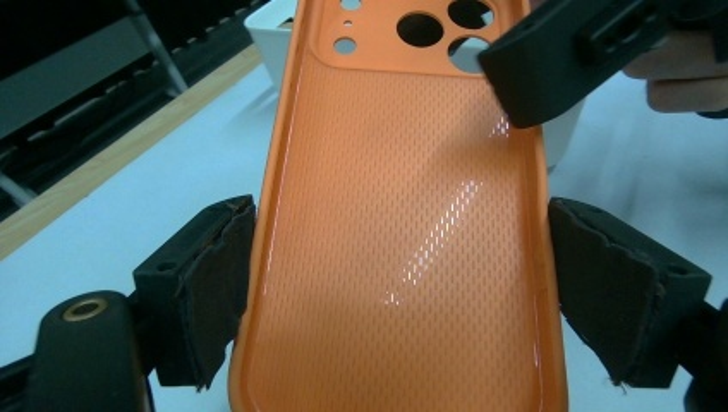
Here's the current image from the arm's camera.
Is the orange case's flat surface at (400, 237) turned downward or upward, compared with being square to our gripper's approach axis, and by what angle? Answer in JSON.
{"direction": "up", "degrees": 36}
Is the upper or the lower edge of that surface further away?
Upper.
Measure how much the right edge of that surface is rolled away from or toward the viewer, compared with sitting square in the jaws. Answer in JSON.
{"direction": "none", "degrees": 0}
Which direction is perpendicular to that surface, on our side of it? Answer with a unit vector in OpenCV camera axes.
(-0.01, -0.33, -0.95)
